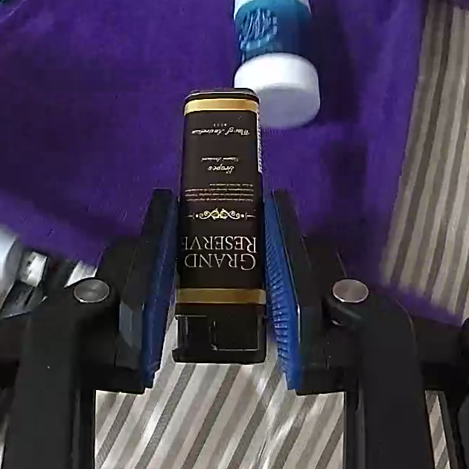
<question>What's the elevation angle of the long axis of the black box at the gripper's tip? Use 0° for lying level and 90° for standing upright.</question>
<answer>1 degree</answer>
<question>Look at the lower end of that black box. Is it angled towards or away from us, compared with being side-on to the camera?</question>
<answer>towards</answer>
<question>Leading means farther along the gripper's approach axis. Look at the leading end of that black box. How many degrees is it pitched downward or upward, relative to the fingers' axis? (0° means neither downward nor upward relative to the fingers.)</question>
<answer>up by 41 degrees</answer>
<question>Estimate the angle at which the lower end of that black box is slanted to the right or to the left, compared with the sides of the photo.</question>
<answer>right by 1 degree</answer>
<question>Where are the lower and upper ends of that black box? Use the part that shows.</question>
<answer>(222, 364) and (219, 88)</answer>
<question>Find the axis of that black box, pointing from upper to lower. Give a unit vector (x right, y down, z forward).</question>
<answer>[0.02, 0.96, -0.26]</answer>
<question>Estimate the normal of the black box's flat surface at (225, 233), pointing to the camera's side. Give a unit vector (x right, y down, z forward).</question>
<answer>[0.05, -0.27, -0.96]</answer>
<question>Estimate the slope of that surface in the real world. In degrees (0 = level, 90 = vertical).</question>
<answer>5 degrees</answer>
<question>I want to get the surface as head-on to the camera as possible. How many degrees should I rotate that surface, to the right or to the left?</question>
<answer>turn it left by 2 degrees</answer>
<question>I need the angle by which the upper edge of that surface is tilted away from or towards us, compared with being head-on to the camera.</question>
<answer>away by 16 degrees</answer>
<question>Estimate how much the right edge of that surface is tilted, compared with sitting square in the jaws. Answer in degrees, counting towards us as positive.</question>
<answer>-1</answer>
